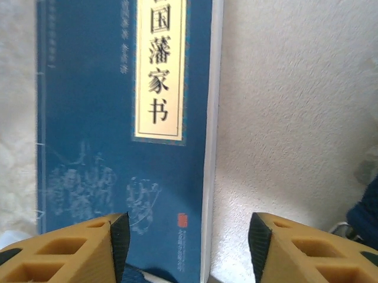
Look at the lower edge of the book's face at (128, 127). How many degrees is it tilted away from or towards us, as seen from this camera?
away by 2 deg

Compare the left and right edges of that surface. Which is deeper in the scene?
left

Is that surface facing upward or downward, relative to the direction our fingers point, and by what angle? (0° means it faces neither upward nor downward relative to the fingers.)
up by 22 deg

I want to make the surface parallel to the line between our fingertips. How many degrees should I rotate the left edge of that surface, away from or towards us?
turn it towards us by 23 deg

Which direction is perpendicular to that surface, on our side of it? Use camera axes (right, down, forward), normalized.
x=-0.40, y=0.07, z=-0.91

